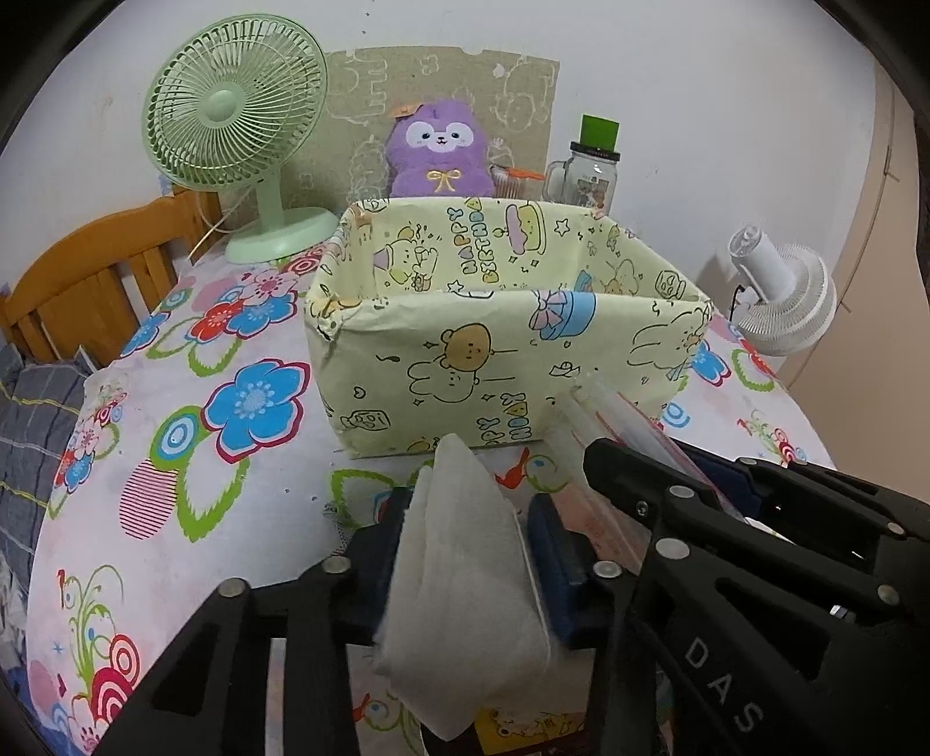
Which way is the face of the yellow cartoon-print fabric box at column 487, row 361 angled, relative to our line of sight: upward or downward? Downward.
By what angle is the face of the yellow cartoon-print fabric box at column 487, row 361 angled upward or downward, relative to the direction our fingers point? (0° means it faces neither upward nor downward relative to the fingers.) Downward by 34°.
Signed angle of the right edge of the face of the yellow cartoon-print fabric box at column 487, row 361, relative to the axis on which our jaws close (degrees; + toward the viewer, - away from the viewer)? -11
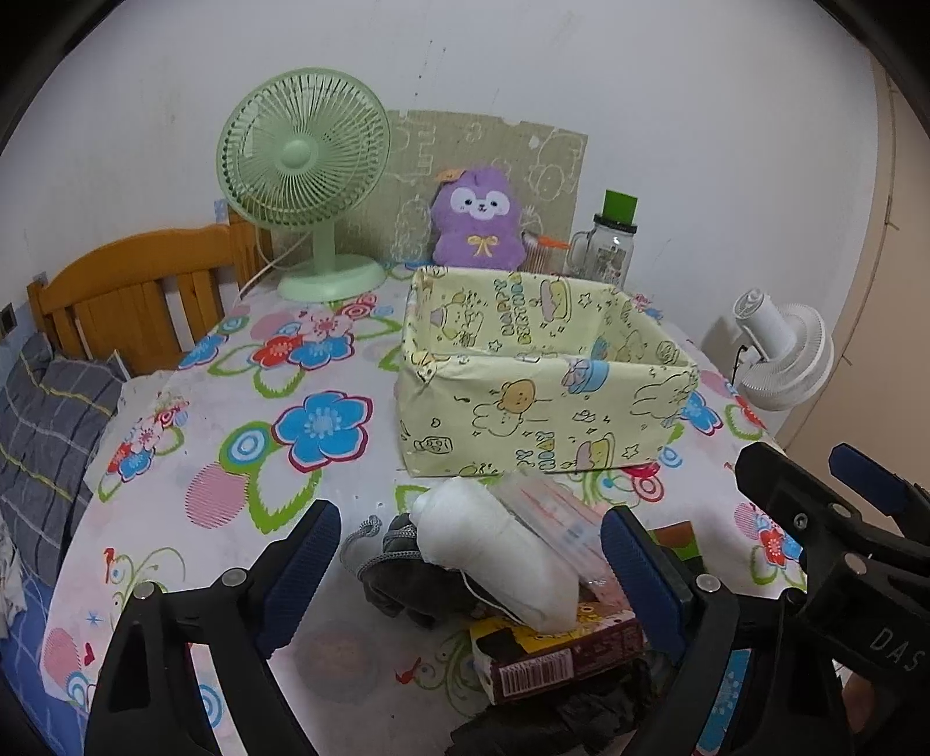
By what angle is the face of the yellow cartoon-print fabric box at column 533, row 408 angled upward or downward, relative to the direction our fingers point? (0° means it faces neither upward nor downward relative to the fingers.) Downward by 26°.
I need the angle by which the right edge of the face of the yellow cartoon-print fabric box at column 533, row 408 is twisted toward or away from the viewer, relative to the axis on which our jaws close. Away from the viewer by 7°.
